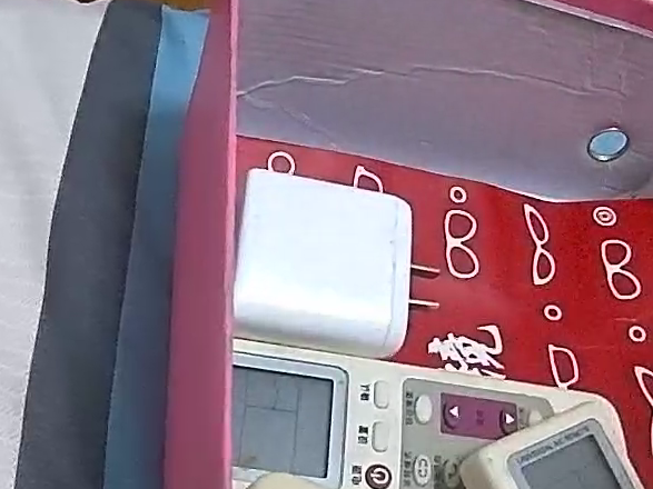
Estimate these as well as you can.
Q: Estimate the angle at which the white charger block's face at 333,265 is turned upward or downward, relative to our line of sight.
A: Up by 25 degrees
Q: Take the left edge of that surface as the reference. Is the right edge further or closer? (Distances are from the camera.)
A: Further
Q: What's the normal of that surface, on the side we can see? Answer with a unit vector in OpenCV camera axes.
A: x=0.31, y=-0.42, z=-0.85
